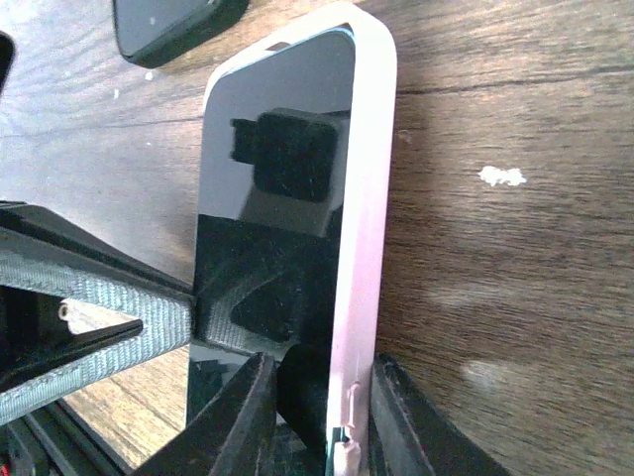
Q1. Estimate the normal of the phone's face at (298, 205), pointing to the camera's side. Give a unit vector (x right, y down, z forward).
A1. (-0.73, -0.02, -0.69)

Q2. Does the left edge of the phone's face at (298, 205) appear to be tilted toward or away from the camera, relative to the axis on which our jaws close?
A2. away

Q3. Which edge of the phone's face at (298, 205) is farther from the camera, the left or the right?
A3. left

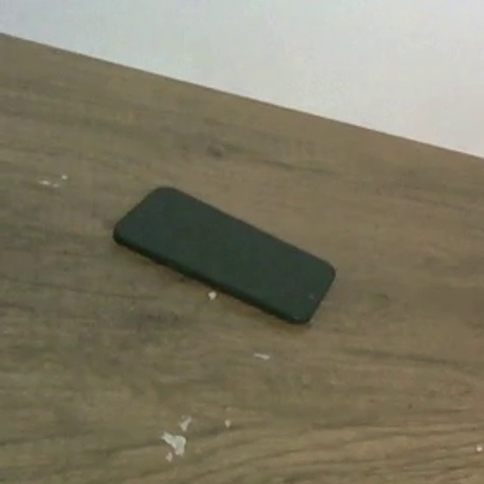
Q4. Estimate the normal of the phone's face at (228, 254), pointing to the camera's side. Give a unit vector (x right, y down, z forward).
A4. (0.23, -0.68, -0.70)

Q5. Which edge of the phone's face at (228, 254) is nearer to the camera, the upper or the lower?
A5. lower

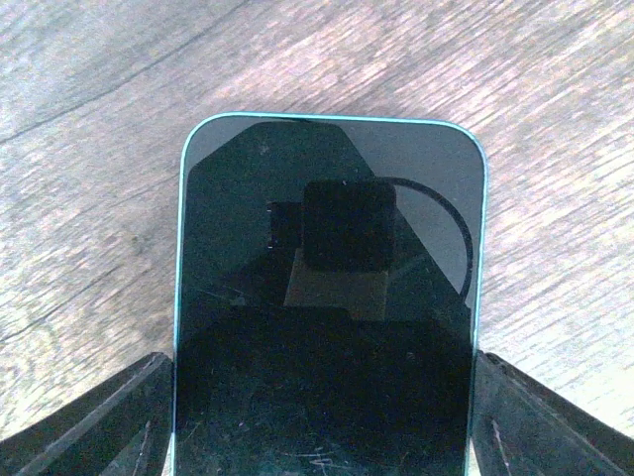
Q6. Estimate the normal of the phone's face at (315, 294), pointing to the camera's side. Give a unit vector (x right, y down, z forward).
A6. (-0.04, 0.03, -1.00)

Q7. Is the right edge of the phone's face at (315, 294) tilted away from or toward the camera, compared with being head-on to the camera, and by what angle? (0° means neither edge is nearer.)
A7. 2° toward

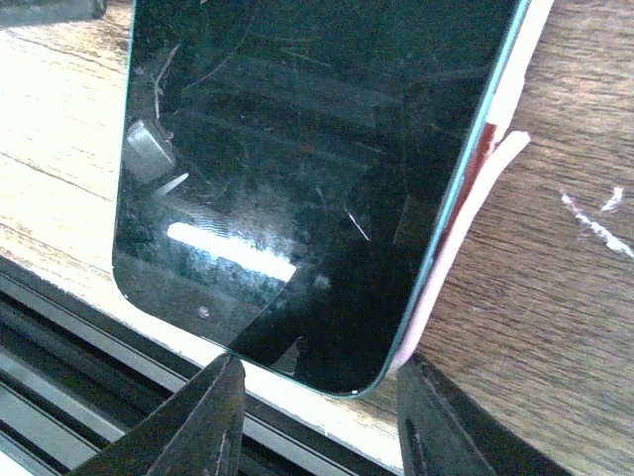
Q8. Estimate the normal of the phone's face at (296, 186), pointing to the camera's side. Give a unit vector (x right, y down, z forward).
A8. (-0.30, 0.22, -0.93)

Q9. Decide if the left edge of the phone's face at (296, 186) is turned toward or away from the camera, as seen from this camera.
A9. away

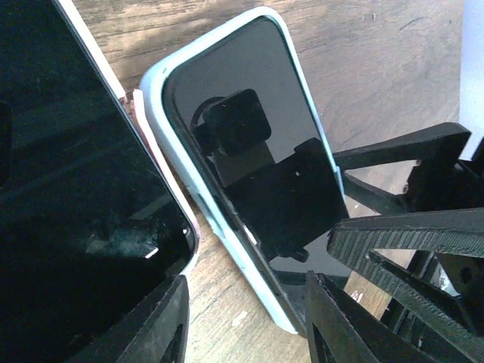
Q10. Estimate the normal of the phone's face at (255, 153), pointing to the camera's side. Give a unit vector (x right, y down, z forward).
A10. (0.68, 0.08, -0.73)

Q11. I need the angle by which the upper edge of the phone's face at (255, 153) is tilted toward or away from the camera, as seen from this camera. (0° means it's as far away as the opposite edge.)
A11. 2° toward

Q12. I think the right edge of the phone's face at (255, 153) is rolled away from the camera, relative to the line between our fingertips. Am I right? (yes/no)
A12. yes

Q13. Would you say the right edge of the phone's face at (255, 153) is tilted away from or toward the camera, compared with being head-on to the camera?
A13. away

